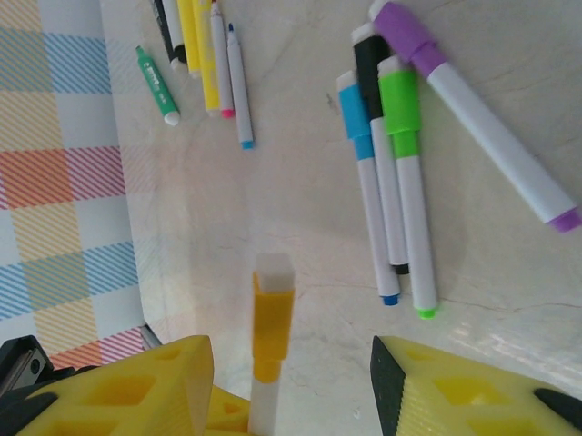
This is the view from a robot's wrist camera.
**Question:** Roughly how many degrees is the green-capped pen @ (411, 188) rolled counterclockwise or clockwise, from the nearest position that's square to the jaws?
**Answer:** 10 degrees counterclockwise

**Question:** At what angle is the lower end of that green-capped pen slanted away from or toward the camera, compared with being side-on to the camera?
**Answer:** 9 degrees away

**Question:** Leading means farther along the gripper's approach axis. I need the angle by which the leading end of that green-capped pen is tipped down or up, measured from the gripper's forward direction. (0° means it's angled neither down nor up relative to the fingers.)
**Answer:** 74 degrees up

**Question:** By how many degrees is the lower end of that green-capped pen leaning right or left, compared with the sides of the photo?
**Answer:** 7 degrees right

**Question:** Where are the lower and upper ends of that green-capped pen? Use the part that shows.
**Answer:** (426, 318) and (394, 55)

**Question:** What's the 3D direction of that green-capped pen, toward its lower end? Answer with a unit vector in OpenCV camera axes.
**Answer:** (0.18, 0.97, 0.17)

